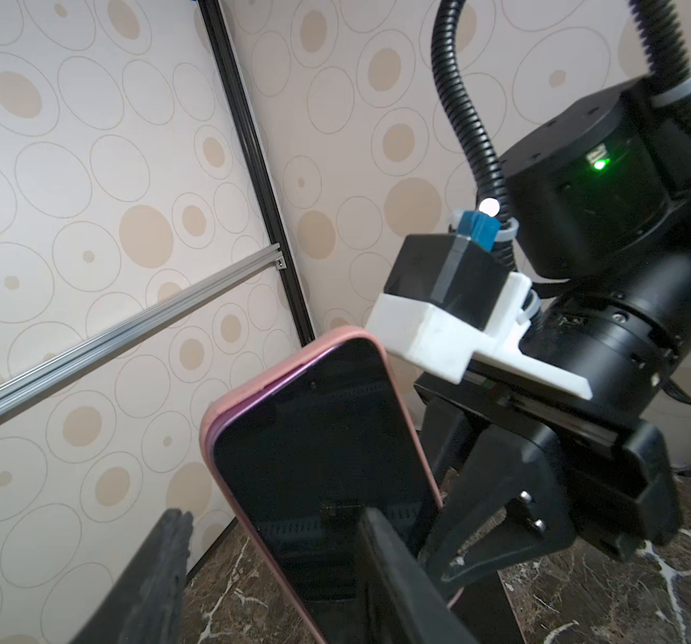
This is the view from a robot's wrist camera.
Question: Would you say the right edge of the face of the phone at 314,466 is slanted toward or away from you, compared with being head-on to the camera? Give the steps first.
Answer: Normal (right, down, forward): [0.48, 0.20, -0.86]
Result: Away from me.

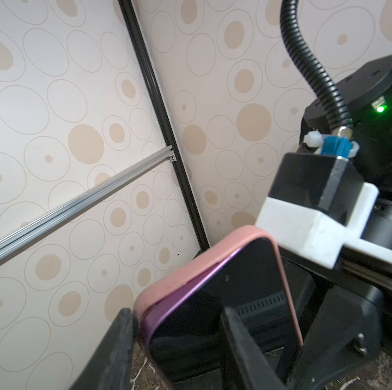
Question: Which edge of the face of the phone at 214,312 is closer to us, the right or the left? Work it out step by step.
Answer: Normal (right, down, forward): [0.51, 0.20, -0.84]
Result: The left edge.

